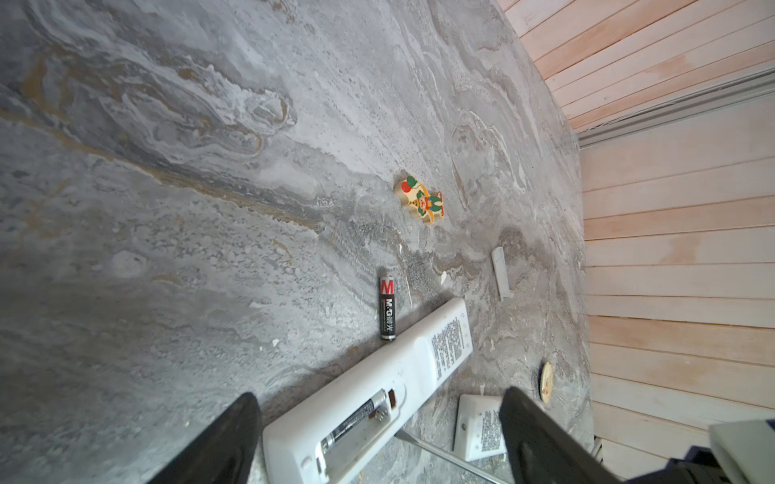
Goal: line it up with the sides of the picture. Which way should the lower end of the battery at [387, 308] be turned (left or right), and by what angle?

Turn it 2 degrees left

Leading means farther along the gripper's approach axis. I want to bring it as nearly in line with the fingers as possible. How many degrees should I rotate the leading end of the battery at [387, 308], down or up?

Turn it 64 degrees down

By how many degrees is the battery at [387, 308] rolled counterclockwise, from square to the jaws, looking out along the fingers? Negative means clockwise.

2

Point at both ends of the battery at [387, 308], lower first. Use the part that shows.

[388, 340] and [386, 277]

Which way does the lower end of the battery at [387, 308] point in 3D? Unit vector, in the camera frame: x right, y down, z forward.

x=0.04, y=1.00, z=-0.02

